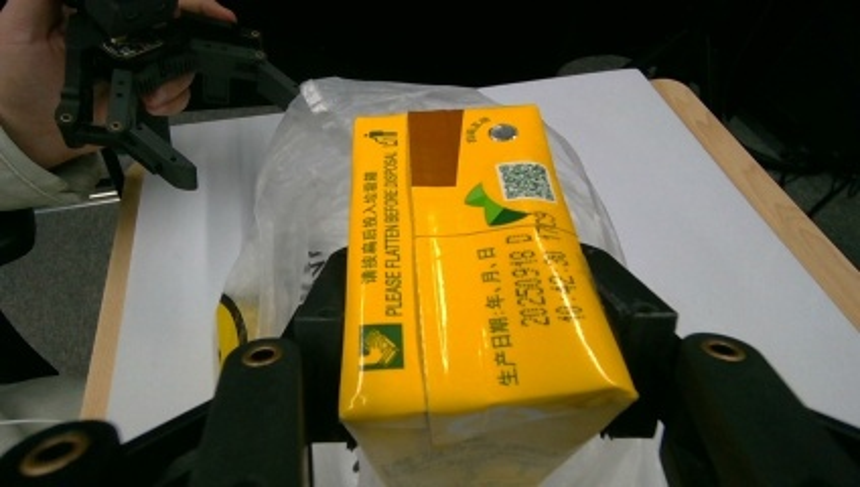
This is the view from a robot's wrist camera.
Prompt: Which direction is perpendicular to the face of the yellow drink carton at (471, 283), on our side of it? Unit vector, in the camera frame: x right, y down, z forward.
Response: (-0.04, -0.57, -0.82)

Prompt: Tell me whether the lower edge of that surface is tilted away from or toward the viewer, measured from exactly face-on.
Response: Toward

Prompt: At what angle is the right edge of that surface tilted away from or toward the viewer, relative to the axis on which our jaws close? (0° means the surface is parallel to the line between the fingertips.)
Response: 3° toward

